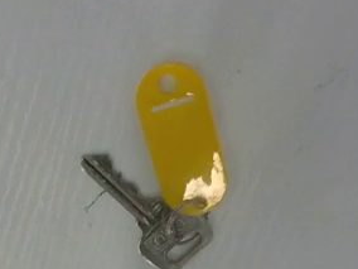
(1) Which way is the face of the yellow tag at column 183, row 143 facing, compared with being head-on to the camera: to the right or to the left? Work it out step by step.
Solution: Normal (right, down, forward): [0.17, 0.19, -0.97]
Result: To the right.
